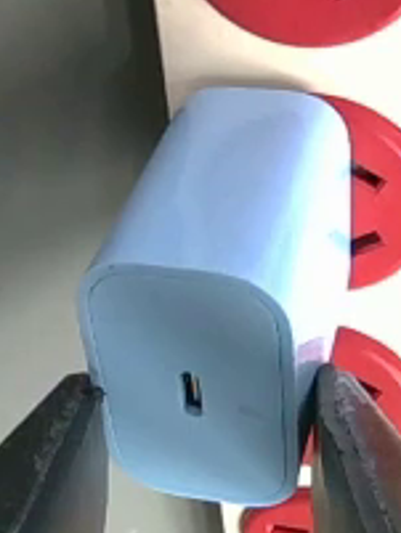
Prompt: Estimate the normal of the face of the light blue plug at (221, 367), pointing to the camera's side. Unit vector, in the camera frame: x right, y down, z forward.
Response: (-0.22, 0.61, -0.76)

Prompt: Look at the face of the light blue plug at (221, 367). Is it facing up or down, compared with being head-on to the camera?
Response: Down

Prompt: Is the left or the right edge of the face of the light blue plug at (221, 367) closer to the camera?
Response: The right edge

